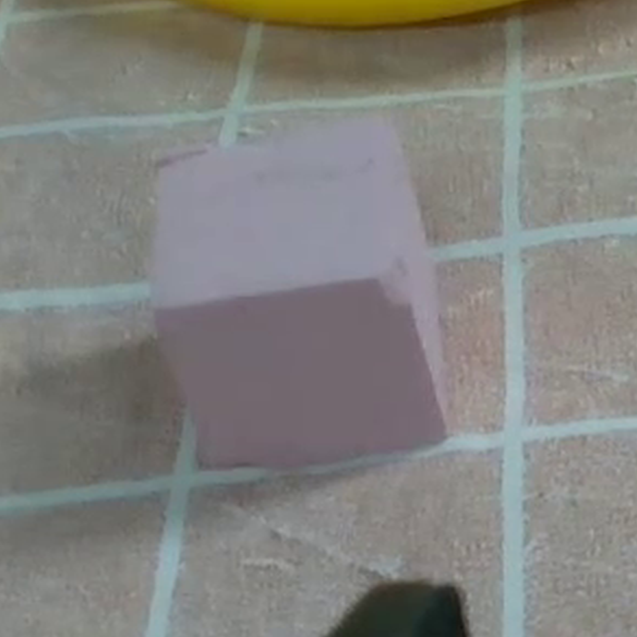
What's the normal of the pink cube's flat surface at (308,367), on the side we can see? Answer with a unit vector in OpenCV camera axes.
(-0.03, 0.70, -0.72)
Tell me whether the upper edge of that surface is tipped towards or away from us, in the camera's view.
towards
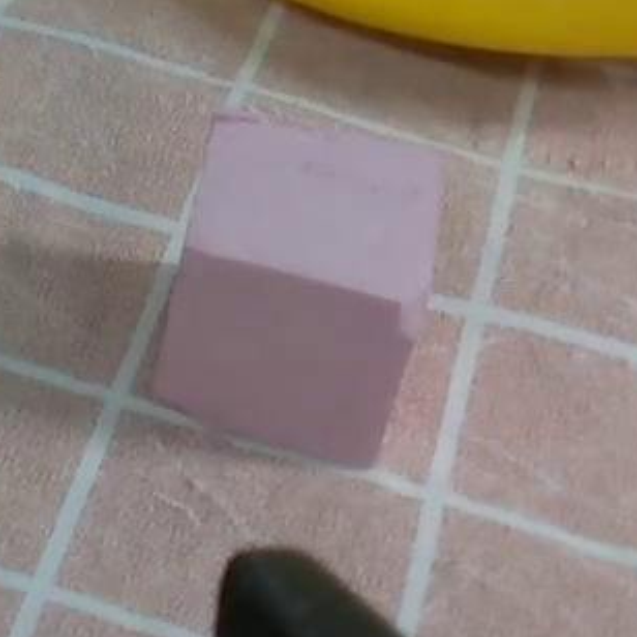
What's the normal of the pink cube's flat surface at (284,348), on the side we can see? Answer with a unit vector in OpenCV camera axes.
(-0.15, 0.65, -0.75)
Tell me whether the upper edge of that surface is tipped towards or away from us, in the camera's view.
towards
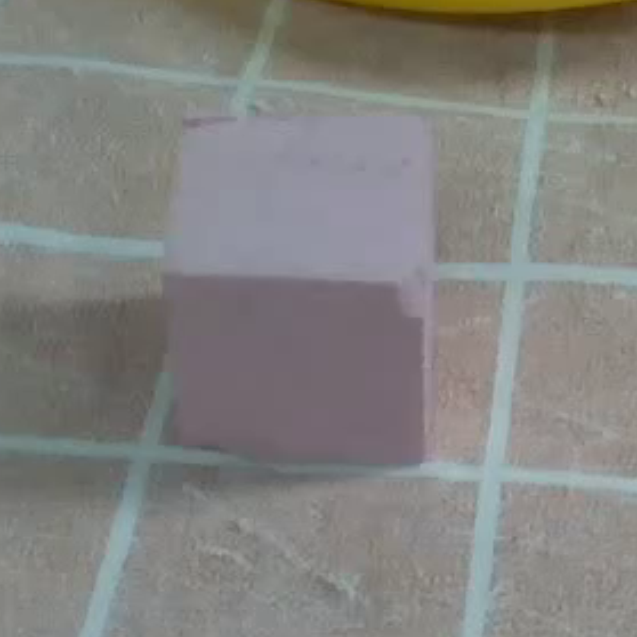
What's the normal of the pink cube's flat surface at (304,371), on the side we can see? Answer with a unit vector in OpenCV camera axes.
(-0.11, 0.68, -0.73)
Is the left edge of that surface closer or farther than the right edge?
farther
